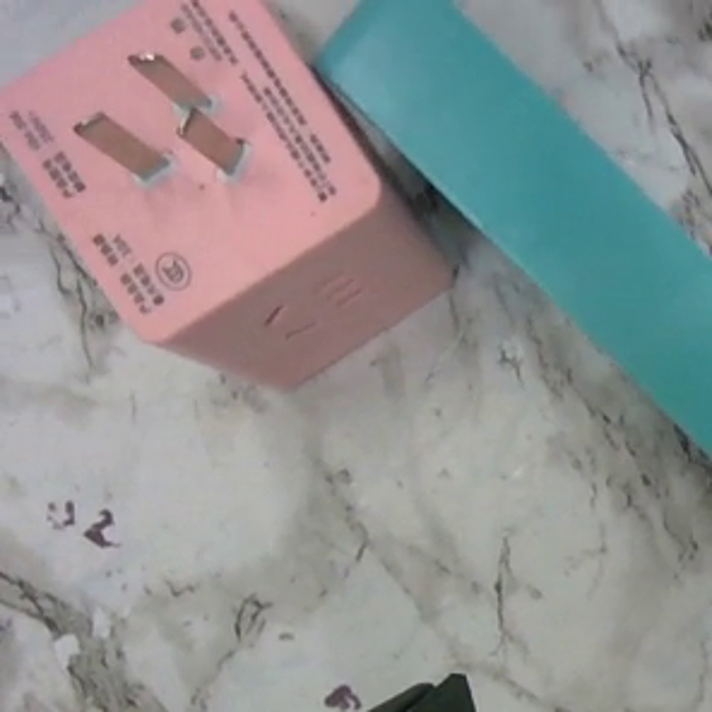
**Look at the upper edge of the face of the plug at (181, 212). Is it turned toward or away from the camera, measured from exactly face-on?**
Away

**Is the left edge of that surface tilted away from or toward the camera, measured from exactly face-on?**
Away

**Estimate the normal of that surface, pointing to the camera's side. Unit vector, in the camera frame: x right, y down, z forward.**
(-0.33, -0.19, -0.92)

